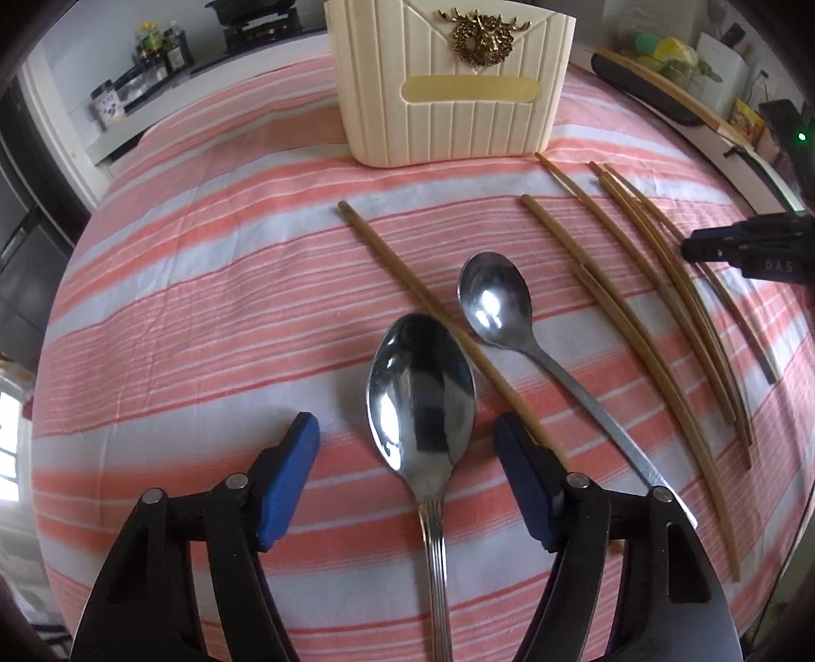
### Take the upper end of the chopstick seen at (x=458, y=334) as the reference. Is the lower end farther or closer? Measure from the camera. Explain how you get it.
Ends: lower (x=569, y=469); upper (x=338, y=203)
Axis, upper to lower (right, down, forward): x=0.58, y=0.72, z=-0.37
Result: closer

